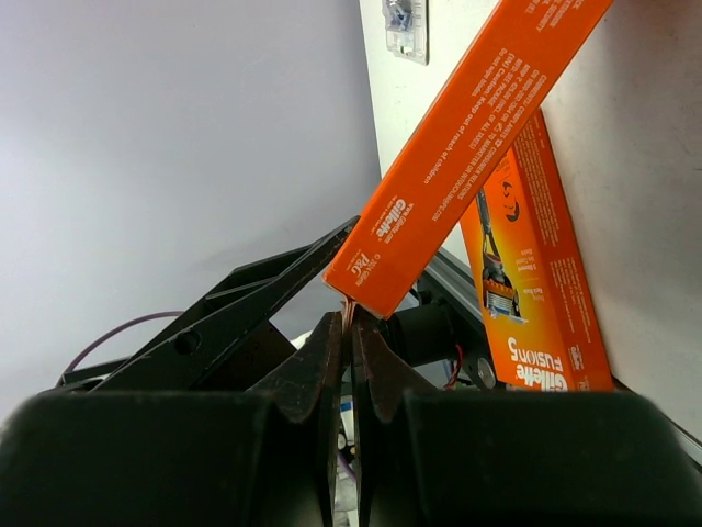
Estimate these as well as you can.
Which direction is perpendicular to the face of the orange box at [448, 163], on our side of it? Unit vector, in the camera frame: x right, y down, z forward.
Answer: (-0.03, 0.19, -0.98)
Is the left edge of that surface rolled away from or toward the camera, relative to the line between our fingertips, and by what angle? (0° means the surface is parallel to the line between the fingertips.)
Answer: 2° away from the camera
